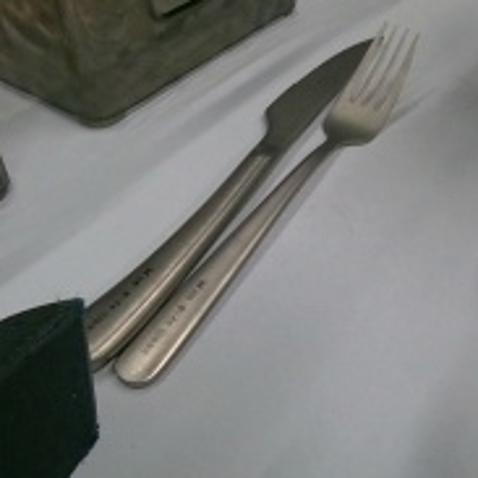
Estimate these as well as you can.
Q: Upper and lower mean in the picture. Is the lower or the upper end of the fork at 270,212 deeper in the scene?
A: Upper
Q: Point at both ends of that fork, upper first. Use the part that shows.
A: 422,40 and 123,381
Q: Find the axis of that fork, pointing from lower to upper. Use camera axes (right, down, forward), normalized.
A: (0.53, -0.60, 0.60)
